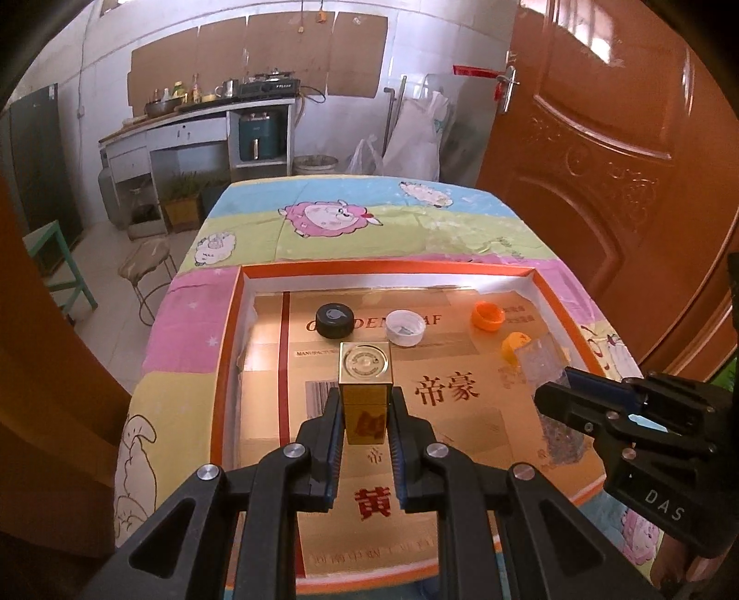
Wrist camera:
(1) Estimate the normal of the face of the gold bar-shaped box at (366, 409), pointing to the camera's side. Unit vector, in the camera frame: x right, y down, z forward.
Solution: (-0.02, 0.62, -0.79)
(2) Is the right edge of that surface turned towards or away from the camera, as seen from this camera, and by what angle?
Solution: Towards by 4°
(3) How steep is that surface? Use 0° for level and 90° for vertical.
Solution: 85°
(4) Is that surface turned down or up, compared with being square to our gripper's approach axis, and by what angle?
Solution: Down by 27°
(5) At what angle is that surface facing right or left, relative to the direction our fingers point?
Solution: Left by 2°
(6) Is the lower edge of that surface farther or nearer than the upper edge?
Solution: Farther
